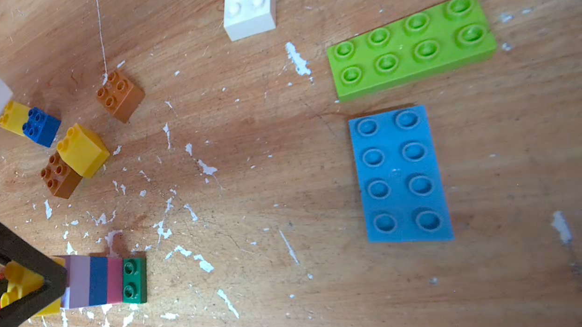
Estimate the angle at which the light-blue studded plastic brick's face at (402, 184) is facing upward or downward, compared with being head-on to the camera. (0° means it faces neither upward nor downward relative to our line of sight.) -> 12 degrees up.
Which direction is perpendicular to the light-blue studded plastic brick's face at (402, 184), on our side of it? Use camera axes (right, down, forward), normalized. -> [-0.16, -0.26, -0.95]
